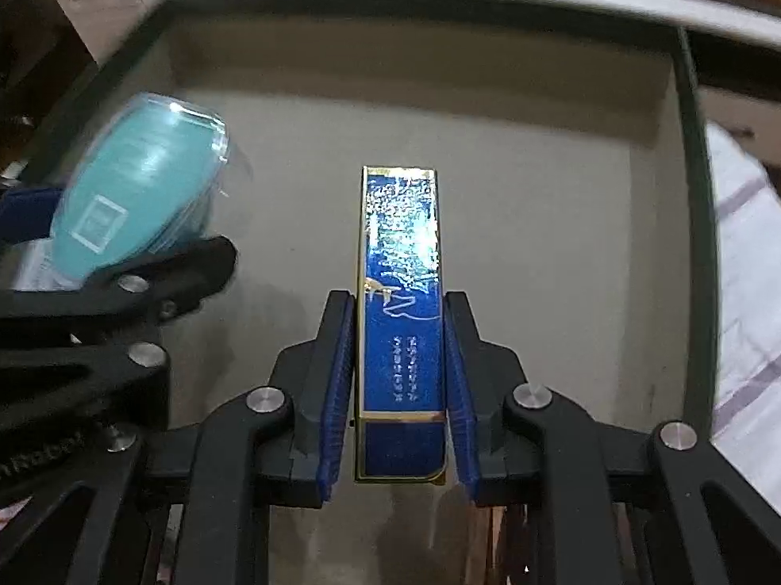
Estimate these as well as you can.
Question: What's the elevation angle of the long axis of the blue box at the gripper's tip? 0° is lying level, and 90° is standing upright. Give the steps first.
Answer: Ends: lower <398, 481>; upper <401, 167>
Axis, upper to lower (right, down, forward): [-0.02, 0.93, -0.36]
Up: [-0.15, -0.43, -0.89]
Result: 4 degrees

